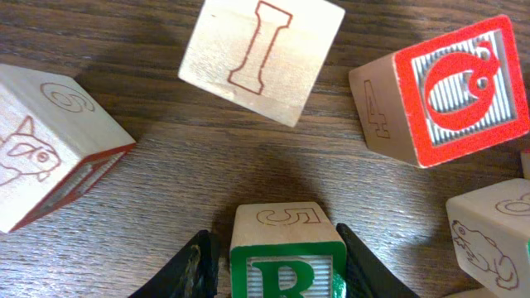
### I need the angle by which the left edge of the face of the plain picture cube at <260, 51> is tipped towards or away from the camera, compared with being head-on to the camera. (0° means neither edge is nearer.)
0°.

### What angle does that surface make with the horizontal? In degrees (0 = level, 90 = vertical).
2°.

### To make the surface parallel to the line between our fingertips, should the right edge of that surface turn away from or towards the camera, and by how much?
Turn it towards the camera by 1°.

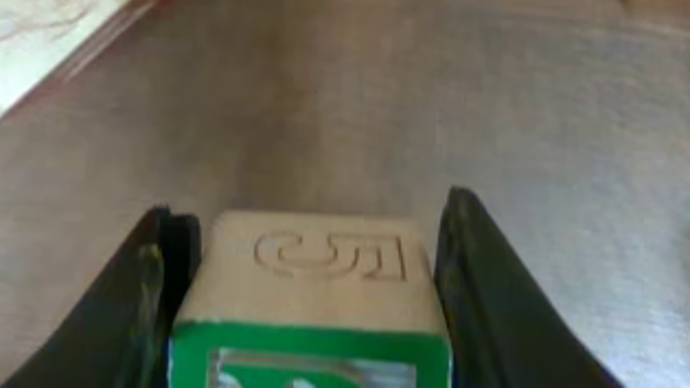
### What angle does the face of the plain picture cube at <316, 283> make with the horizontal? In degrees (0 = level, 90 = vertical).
85°.

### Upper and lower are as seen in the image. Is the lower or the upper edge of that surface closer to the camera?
Lower.

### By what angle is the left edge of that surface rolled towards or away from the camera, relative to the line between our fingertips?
Away by 1°.

